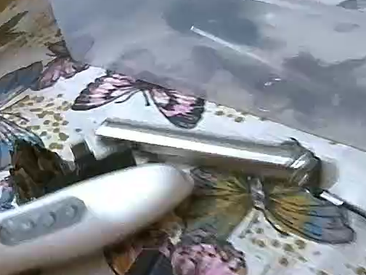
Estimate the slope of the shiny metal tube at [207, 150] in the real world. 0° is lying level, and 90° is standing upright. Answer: 2 degrees
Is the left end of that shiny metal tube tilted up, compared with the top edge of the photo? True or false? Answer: true
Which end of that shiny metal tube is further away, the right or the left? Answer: left
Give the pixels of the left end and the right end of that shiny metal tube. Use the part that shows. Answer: [96, 129] and [320, 169]
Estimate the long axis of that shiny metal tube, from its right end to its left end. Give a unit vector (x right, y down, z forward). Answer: x=-0.92, y=-0.16, z=0.35
